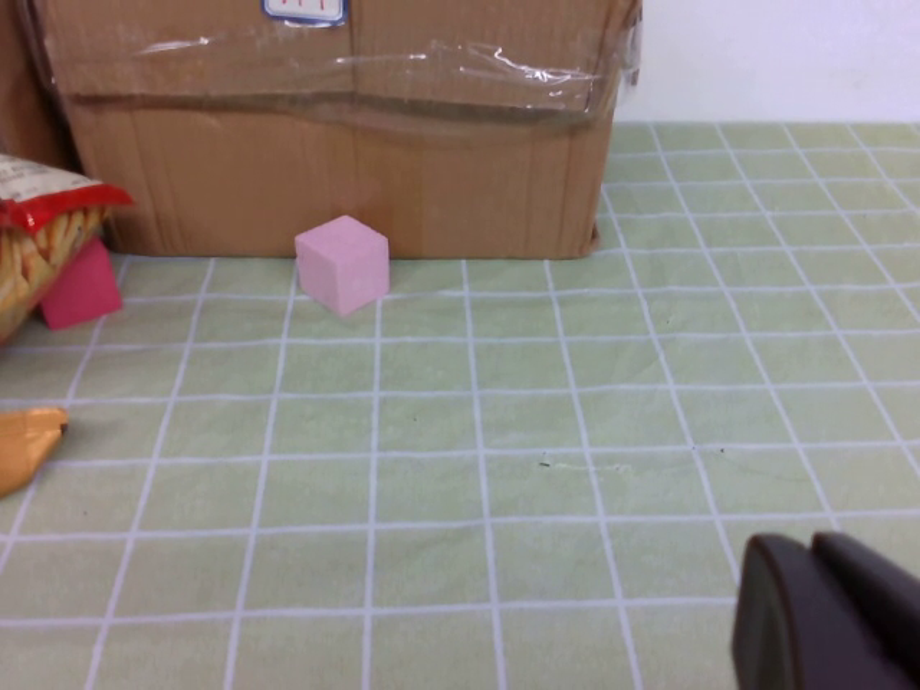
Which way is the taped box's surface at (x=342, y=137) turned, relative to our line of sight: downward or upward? downward
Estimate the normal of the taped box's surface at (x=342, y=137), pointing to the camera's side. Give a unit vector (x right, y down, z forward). [0.02, 0.73, -0.68]
